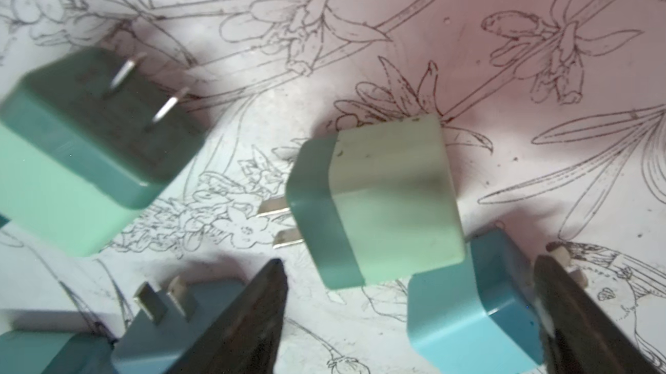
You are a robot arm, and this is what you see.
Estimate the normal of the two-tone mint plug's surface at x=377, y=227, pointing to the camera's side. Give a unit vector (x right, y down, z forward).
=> (-0.14, 0.60, -0.79)
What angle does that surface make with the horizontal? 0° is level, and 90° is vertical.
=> 4°
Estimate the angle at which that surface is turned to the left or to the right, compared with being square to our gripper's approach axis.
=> 3° right
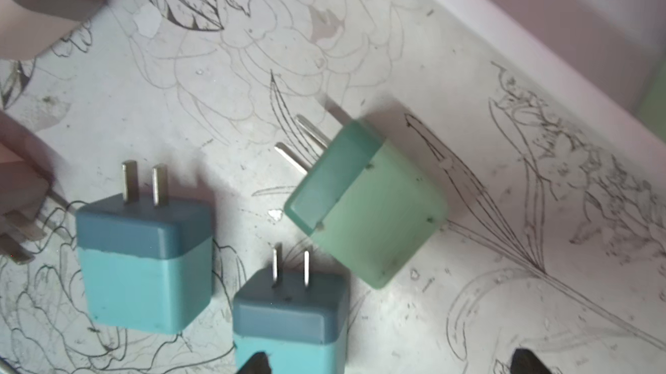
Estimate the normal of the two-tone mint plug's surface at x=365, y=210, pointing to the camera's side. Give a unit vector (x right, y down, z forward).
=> (-0.22, 0.22, -0.95)
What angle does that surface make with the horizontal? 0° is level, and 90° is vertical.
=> 1°
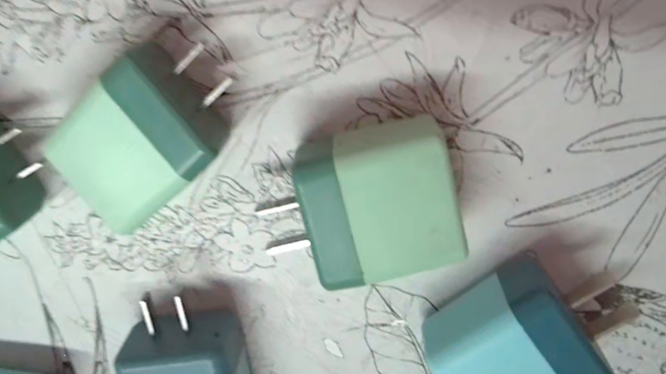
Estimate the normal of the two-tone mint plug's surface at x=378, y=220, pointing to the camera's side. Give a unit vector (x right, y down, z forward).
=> (-0.04, 0.36, -0.93)
